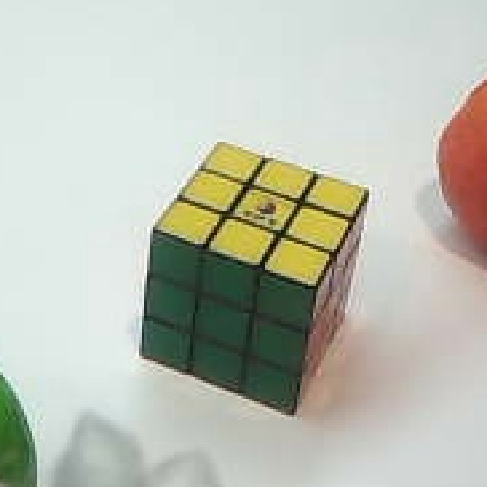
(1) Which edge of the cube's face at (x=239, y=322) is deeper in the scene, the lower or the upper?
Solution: the lower edge
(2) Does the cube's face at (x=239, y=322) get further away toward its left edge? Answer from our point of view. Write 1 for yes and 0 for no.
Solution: 1
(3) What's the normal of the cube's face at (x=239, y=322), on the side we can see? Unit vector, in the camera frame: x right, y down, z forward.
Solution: [-0.37, 0.56, -0.74]
